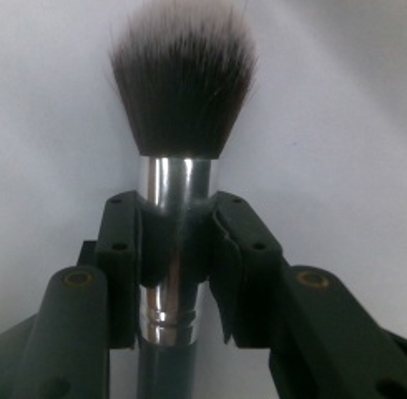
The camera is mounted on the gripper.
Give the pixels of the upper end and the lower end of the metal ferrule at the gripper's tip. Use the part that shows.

(179, 158) and (169, 346)

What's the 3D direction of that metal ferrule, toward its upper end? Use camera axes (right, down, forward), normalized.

(0.07, -0.98, -0.20)

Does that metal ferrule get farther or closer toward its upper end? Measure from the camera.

Closer.

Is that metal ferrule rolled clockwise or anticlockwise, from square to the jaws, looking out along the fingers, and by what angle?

1° clockwise.

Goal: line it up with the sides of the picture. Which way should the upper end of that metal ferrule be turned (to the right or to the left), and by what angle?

Turn it 3° to the left.

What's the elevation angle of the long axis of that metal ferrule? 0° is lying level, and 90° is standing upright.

1°.

